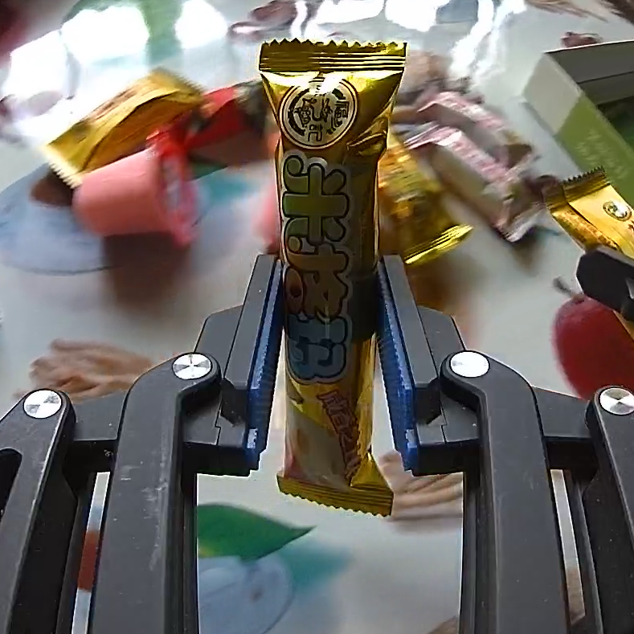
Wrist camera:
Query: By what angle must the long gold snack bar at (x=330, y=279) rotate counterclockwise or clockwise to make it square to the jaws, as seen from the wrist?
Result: 0°
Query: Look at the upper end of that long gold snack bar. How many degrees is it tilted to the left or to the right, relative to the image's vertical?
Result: 0°
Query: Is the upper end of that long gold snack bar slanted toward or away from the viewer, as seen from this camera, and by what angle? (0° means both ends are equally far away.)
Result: Toward the viewer by 24°
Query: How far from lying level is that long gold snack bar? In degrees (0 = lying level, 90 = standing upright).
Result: 45°
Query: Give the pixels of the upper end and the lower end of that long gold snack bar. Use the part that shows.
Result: (x=331, y=39) and (x=328, y=516)
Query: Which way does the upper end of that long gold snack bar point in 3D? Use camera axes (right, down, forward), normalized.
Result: (0.00, -0.92, -0.39)
